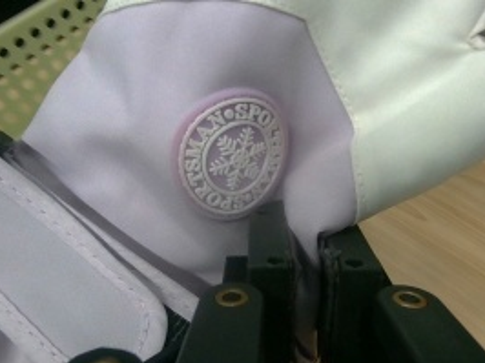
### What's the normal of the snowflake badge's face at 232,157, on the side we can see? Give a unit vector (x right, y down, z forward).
(0.15, 0.40, -0.90)

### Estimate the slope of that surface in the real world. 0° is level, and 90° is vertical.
61°.

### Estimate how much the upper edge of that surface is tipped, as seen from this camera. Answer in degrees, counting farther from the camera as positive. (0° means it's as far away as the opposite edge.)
-21

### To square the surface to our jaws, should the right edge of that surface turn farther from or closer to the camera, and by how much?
Turn it closer to the camera by 10°.

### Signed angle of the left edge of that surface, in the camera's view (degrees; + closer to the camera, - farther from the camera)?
8

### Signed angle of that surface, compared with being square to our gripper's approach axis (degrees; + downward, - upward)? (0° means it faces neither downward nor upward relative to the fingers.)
11

